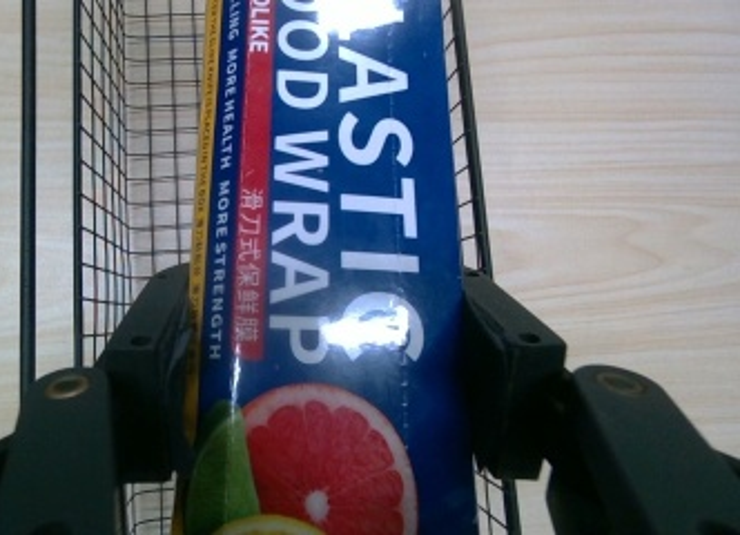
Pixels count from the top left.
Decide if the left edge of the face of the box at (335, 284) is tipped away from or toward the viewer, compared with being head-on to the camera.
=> Toward the viewer
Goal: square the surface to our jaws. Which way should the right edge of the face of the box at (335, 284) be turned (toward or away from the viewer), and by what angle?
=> Turn it 6 degrees toward the viewer
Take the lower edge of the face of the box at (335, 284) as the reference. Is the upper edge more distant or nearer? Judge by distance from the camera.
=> More distant
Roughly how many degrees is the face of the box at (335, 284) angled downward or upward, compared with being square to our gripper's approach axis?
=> 32 degrees upward
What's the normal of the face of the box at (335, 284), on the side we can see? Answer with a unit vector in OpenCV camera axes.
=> [0.30, -0.24, -0.92]
